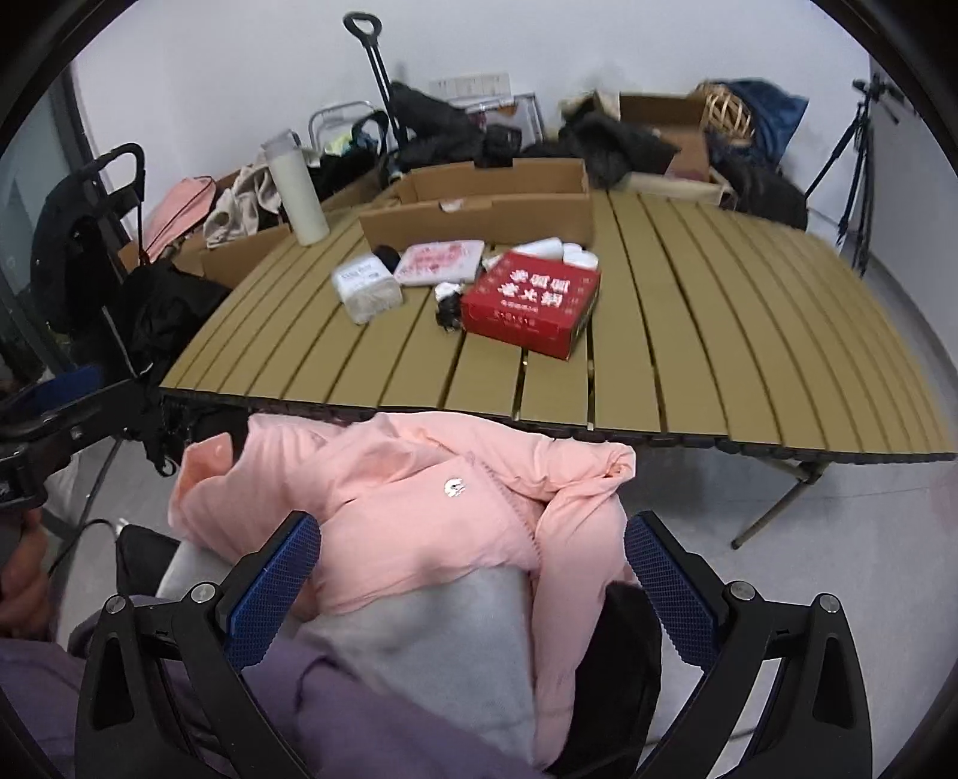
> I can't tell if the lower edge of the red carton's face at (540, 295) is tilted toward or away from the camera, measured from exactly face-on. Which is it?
toward
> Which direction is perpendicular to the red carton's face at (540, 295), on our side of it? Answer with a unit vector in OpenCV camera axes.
(-0.10, -0.65, -0.75)
